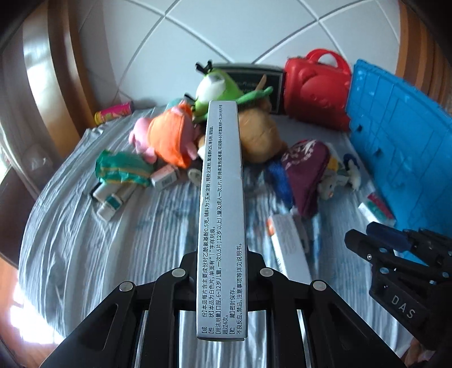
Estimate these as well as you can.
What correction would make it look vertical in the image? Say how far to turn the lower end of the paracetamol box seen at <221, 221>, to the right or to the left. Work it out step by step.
Ends: lower <222, 340>; upper <221, 101>
Result: 0 degrees

